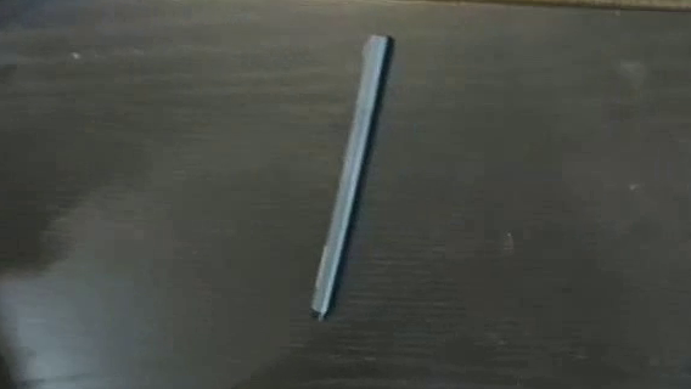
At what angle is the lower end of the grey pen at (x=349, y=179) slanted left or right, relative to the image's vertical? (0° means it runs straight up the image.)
left by 13 degrees

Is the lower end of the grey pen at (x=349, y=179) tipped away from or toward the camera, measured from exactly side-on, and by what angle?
away by 18 degrees

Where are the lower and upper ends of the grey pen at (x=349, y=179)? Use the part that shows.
(x=319, y=317) and (x=382, y=35)

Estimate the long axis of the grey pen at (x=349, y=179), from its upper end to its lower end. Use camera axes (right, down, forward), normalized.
(-0.24, 0.92, 0.32)

